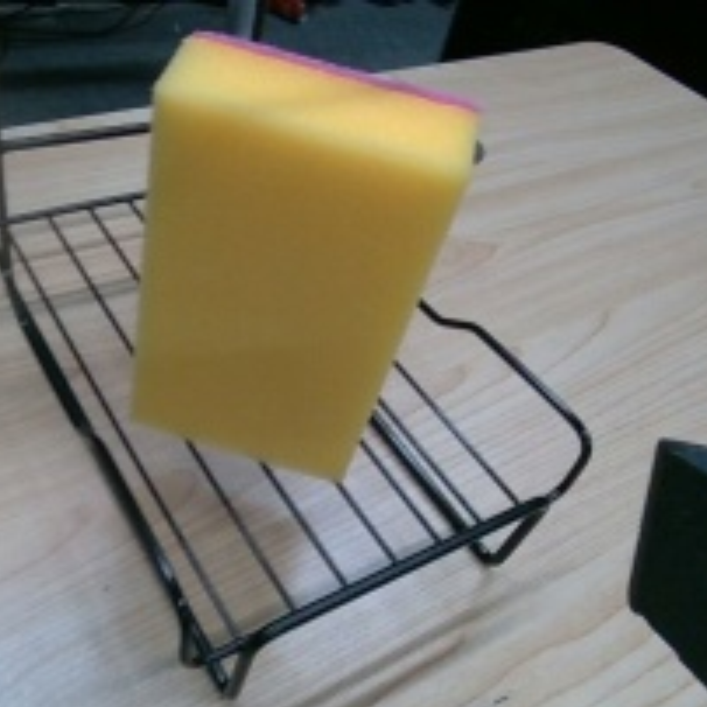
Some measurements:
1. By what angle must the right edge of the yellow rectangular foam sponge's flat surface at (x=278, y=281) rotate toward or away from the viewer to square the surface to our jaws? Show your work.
Normal (right, down, forward): x=-0.11, y=0.63, z=-0.77
Line between the fingertips: x=0.98, y=0.01, z=0.19
Result: turn it away from the viewer by 14°
